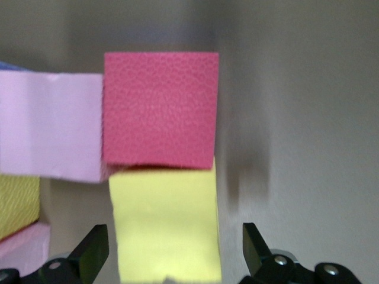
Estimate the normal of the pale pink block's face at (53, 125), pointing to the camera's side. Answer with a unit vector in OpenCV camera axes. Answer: (-0.10, 0.07, -0.99)
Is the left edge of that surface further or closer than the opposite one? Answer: further
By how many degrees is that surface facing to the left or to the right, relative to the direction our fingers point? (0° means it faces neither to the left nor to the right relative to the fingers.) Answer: 6° left
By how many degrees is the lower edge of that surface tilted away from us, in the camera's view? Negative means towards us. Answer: 1
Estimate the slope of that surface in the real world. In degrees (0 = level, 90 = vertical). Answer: 0°
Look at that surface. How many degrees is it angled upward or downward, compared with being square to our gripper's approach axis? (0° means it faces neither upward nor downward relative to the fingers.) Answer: 2° up
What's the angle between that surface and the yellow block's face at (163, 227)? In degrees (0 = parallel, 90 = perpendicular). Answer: 2°
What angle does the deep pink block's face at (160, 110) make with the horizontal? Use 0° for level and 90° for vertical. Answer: 4°
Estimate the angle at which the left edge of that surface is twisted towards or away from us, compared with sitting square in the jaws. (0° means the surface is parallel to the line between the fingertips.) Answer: 3° away
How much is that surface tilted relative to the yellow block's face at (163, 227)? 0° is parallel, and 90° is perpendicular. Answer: 3°
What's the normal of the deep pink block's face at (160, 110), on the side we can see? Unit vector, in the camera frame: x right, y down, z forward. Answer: (-0.05, 0.11, -0.99)
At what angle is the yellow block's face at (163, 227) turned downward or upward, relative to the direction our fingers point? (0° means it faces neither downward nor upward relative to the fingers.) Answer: 0°
